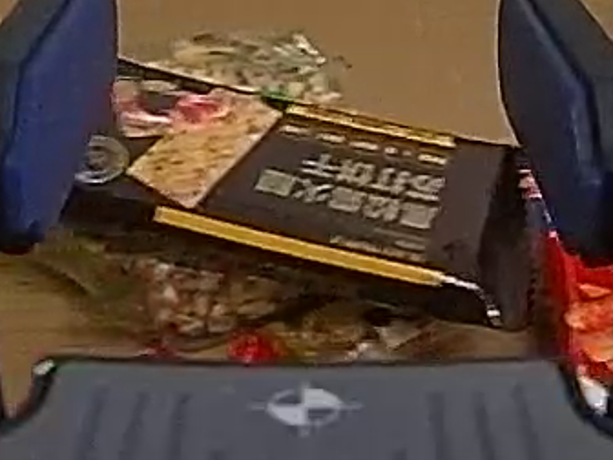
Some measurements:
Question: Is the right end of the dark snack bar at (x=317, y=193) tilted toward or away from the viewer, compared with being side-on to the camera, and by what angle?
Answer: 7° toward

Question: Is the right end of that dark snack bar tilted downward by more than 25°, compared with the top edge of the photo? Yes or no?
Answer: No

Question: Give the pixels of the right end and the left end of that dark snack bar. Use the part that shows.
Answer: (x=540, y=253) and (x=97, y=122)

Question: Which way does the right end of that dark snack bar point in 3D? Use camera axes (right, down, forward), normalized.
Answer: x=0.95, y=0.29, z=-0.12

